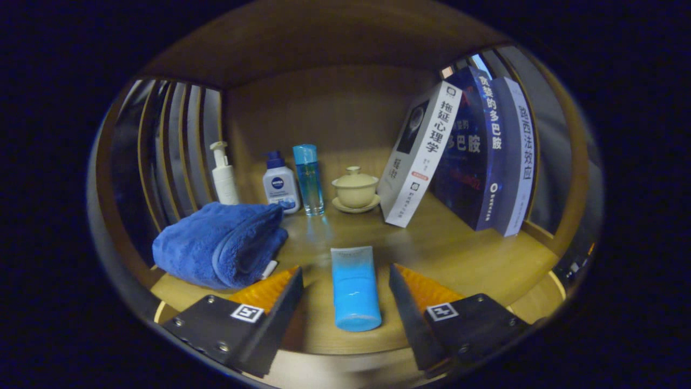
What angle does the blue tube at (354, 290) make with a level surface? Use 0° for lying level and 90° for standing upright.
2 degrees

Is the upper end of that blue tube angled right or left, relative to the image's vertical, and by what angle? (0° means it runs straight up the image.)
7 degrees left

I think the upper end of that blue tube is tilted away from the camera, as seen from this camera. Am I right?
yes

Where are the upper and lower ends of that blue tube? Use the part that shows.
(349, 247) and (360, 332)

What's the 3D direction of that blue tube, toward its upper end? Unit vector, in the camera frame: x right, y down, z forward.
(-0.04, -0.36, 0.93)

